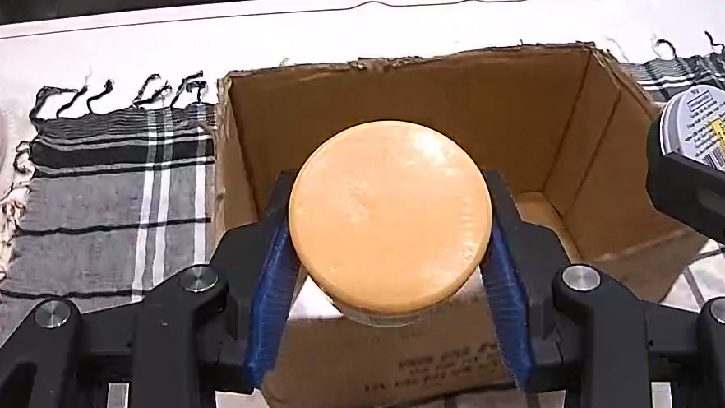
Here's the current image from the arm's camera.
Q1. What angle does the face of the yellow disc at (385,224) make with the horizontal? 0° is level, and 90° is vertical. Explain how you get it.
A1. Normal (right, down, forward): [-0.03, -0.30, -0.95]
Up: [0.02, -0.59, -0.81]
Result: 19°.

